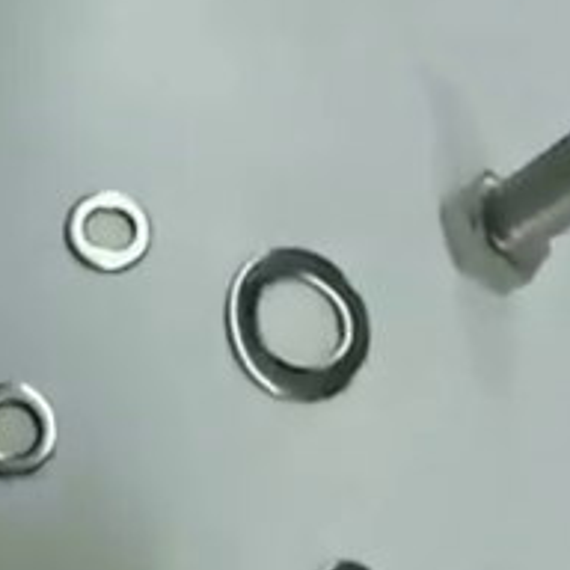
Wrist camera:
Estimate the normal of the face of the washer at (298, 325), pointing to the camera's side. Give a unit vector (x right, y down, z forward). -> (0.38, -0.34, -0.86)
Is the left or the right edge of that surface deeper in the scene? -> the right edge
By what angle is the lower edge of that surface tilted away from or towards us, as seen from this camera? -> towards us by 18 degrees
